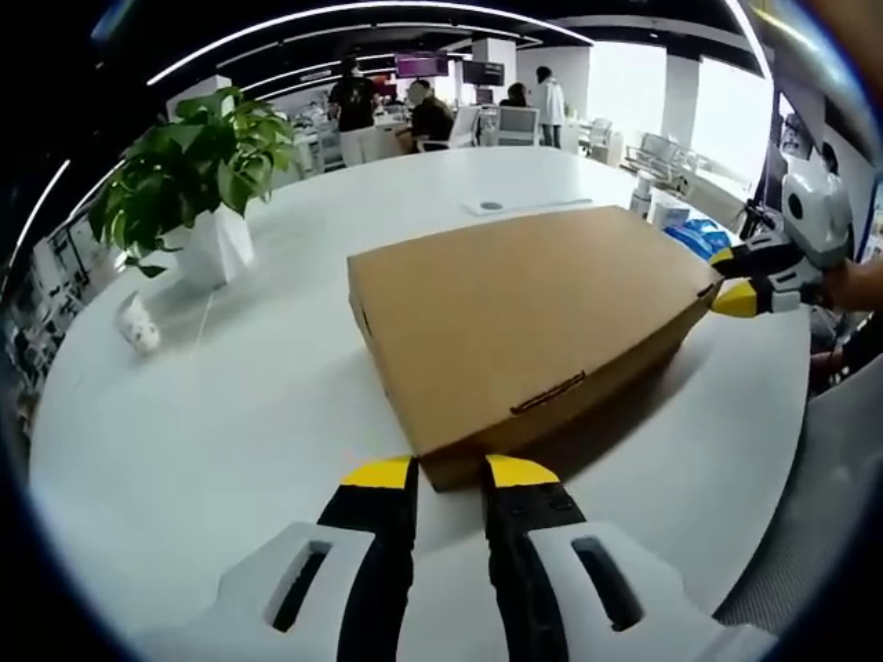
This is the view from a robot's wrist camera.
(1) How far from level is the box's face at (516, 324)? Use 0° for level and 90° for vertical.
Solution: 1°.
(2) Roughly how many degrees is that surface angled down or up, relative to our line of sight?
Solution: 45° up.
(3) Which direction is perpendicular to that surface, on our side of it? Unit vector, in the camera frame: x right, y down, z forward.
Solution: x=-0.05, y=-0.68, z=-0.73
